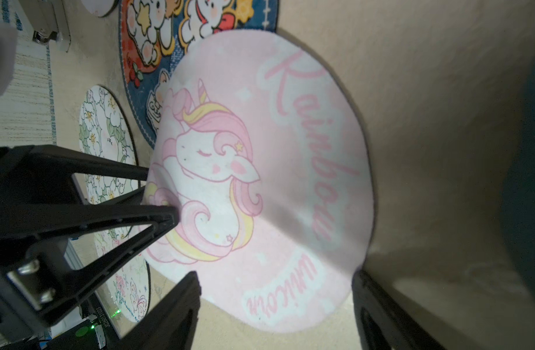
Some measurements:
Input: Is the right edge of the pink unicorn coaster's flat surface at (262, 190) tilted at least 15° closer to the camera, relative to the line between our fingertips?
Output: yes
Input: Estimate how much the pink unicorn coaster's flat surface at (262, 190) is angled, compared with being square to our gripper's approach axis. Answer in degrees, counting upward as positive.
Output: 16
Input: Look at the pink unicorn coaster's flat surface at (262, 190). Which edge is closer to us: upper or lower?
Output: the upper edge
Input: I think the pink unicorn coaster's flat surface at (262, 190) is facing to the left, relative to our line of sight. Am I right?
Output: yes
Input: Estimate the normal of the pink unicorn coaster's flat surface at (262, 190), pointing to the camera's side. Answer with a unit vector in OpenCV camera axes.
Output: [-0.50, 0.16, -0.85]
